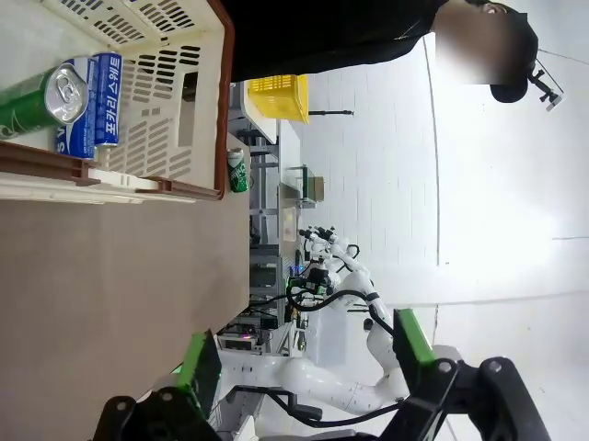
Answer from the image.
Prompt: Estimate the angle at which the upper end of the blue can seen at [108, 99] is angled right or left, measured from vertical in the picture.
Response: right by 4 degrees

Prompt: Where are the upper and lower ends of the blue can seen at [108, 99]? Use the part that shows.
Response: [112, 52] and [106, 146]

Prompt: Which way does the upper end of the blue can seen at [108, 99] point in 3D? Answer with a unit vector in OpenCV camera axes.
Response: [0.01, -0.99, -0.13]

